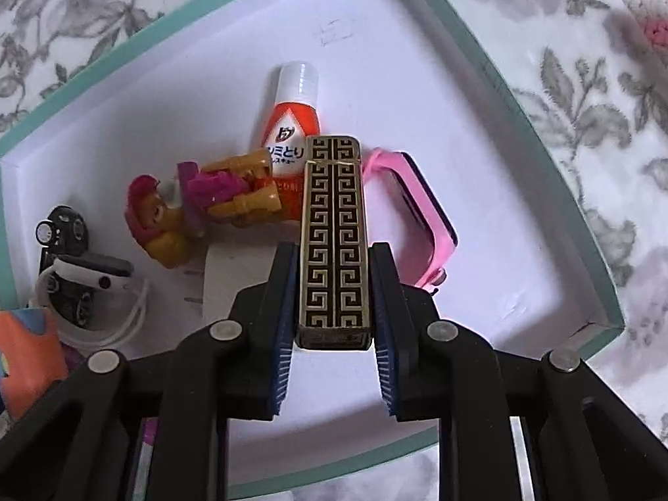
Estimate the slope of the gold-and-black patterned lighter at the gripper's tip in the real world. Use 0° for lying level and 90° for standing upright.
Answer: 29 degrees.
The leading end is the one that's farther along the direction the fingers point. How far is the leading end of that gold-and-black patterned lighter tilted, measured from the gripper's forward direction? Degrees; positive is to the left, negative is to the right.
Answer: 0
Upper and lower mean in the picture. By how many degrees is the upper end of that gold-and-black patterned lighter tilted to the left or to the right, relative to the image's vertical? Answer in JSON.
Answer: {"direction": "left", "degrees": 1}
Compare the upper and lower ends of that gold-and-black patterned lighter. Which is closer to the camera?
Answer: Lower.
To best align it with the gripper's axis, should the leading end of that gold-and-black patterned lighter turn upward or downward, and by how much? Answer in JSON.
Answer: {"turn": "down", "degrees": 28}
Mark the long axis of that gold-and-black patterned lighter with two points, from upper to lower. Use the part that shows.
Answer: x=331, y=136 and x=335, y=350
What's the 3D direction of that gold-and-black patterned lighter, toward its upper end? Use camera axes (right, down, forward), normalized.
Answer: (-0.01, -0.84, 0.54)
